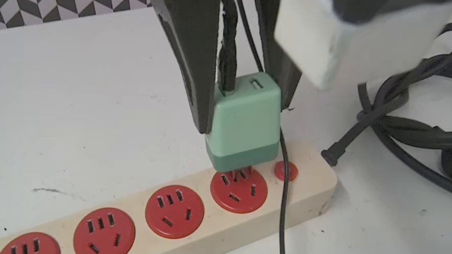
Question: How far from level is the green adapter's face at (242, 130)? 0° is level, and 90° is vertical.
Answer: 79°.

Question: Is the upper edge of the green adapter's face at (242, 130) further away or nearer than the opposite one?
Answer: Nearer.

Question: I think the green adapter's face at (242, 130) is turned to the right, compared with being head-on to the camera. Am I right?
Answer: Yes.

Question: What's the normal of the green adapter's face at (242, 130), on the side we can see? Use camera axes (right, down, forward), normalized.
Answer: x=0.30, y=0.51, z=-0.80

